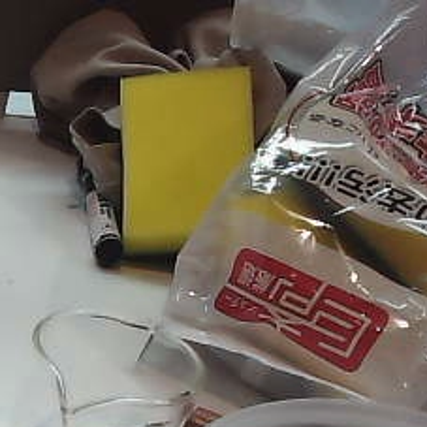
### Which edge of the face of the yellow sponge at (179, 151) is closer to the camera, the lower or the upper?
Lower.

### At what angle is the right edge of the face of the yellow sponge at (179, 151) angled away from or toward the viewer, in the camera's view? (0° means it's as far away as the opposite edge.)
2° away.

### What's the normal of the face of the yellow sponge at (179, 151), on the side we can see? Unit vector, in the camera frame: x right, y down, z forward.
x=0.08, y=-0.37, z=-0.92

